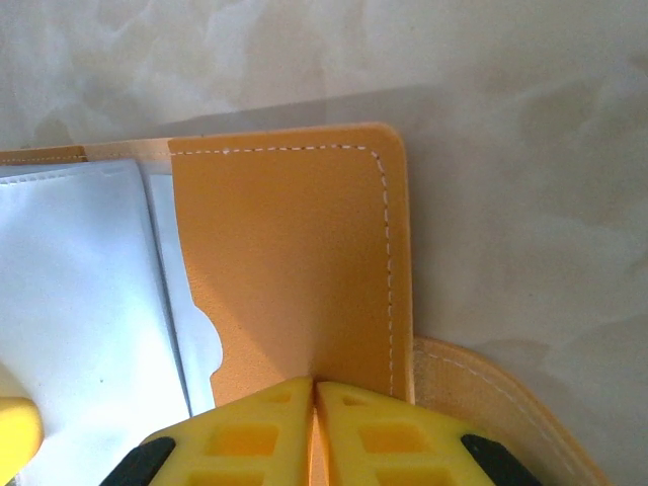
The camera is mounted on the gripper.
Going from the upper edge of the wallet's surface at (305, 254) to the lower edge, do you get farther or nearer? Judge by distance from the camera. farther
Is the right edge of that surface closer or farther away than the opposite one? closer
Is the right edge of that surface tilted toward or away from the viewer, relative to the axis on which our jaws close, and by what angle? 31 deg toward
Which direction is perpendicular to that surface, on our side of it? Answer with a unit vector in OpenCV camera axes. (-0.52, 0.27, -0.81)
